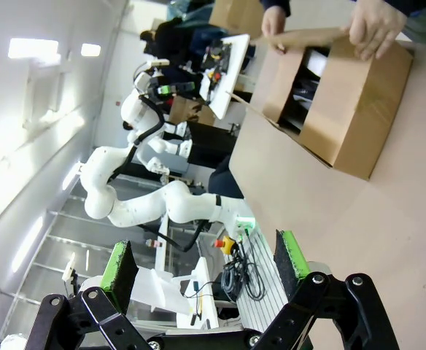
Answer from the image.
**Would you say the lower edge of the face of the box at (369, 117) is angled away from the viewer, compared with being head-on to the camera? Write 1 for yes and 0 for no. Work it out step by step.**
Normal (right, down, forward): [0.14, 0.42, -0.90]
Result: 1

